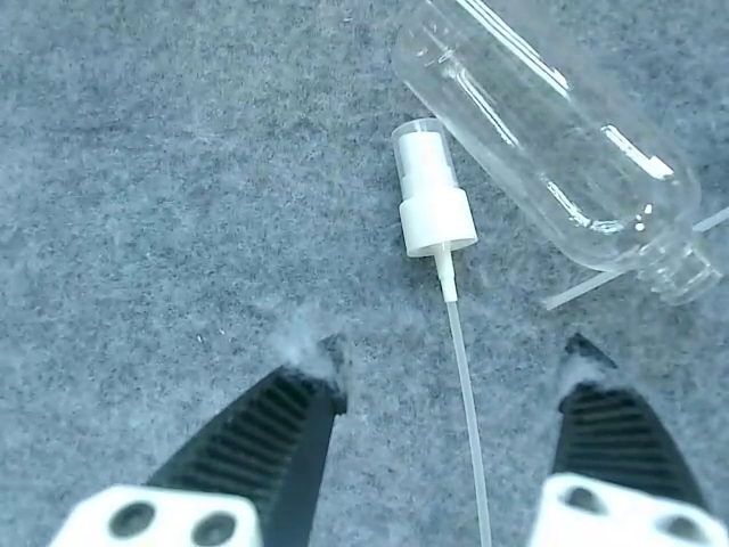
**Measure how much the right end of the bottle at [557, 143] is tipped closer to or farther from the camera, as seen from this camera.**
6 degrees closer

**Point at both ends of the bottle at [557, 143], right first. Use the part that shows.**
[709, 288] and [415, 7]

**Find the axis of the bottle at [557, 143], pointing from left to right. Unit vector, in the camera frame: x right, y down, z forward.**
(0.66, 0.73, -0.16)

